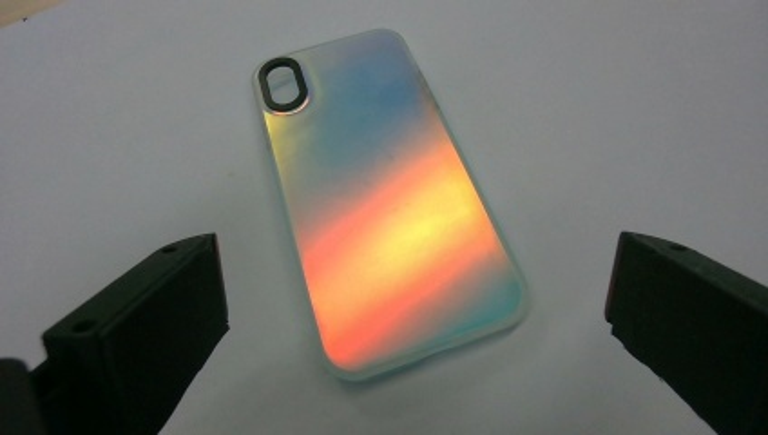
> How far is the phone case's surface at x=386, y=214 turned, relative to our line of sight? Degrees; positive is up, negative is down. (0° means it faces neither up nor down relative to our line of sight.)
27
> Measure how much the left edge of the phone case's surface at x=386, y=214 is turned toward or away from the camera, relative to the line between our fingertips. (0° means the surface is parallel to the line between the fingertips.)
away by 1 degree
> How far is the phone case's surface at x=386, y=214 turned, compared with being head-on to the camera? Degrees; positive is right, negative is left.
0
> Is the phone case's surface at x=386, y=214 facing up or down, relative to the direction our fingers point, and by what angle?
up by 44 degrees
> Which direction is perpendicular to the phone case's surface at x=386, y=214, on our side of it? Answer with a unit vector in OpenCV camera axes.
[-0.01, -0.44, -0.90]
